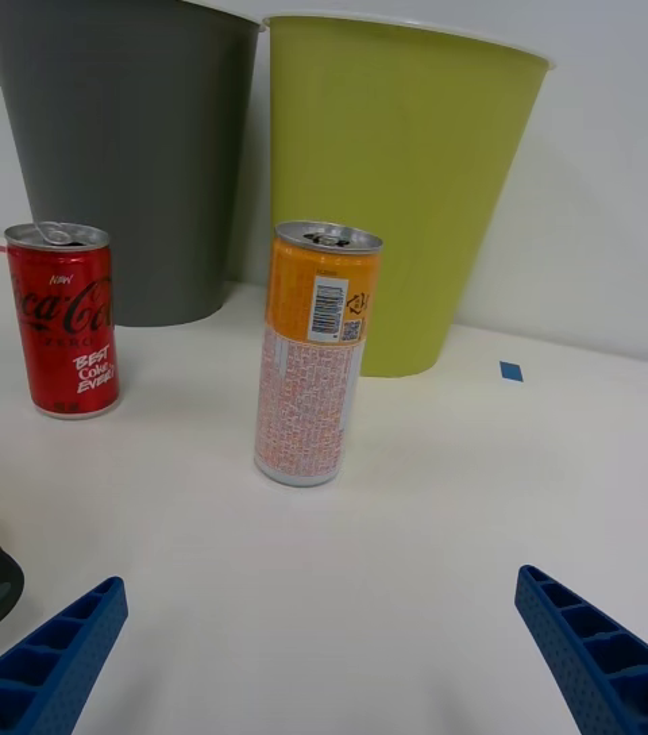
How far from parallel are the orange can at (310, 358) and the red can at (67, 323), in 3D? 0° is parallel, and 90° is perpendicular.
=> 2°
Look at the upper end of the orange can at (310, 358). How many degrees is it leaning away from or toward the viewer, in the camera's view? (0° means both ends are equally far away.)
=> toward by 27°
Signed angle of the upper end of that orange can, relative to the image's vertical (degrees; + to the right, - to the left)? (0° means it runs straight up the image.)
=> 9
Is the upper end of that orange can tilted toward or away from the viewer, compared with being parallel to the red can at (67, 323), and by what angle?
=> toward by 2°
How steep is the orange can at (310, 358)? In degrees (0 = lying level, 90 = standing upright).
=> 89°
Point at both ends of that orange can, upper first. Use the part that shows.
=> (331, 223) and (290, 484)
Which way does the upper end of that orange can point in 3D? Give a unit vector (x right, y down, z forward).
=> (0.15, -0.88, -0.44)
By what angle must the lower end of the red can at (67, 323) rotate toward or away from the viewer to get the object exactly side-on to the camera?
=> turn it toward the viewer by 23°
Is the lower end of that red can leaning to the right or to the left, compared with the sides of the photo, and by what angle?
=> right by 5°
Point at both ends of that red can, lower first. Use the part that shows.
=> (75, 417) and (59, 222)
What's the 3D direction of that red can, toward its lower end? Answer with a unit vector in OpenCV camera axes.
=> (-0.17, 0.90, 0.41)
